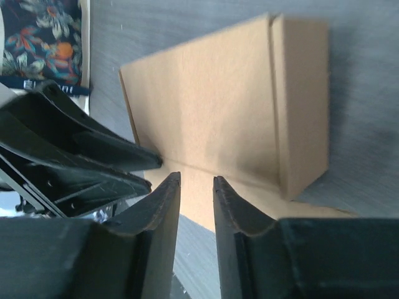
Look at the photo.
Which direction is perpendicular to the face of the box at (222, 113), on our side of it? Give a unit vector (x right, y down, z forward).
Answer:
(-0.78, 0.25, -0.58)
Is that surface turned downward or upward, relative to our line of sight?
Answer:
downward
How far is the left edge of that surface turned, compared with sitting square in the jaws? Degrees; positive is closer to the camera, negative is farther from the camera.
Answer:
-51
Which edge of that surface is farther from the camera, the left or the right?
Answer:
the left edge
